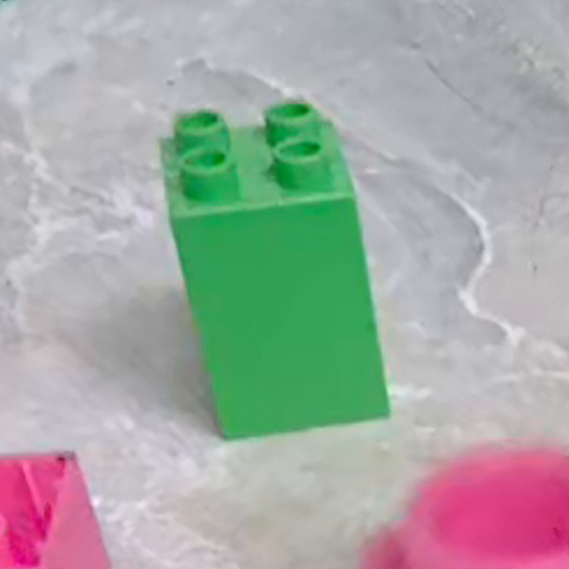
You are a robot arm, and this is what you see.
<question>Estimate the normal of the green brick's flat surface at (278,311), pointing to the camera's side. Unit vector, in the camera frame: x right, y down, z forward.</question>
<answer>[0.06, 0.39, -0.92]</answer>
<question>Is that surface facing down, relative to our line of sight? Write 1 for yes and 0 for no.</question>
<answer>1</answer>
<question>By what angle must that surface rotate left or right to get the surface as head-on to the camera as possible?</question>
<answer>turn it 3° left</answer>
